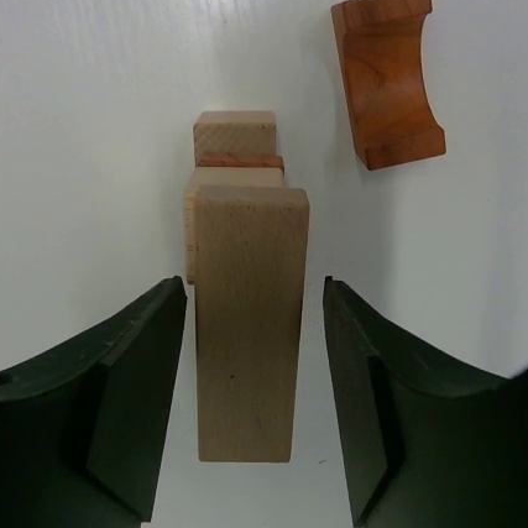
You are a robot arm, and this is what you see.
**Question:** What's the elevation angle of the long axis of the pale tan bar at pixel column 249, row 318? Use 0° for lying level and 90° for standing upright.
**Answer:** 1°

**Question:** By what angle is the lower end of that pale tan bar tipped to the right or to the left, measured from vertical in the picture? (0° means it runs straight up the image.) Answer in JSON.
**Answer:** {"direction": "left", "degrees": 1}

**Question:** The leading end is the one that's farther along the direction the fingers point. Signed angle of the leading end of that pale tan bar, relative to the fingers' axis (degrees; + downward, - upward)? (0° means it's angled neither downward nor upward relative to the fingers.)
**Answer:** -62

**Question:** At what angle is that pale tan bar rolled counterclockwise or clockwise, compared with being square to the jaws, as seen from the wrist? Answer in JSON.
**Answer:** {"direction": "CW", "degrees": 3}

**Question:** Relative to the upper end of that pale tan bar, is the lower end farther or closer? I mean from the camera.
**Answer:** farther

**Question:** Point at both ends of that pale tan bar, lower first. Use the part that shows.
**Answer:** column 247, row 461 and column 252, row 187

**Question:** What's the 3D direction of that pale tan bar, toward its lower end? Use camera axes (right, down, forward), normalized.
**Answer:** (-0.03, 0.90, 0.43)

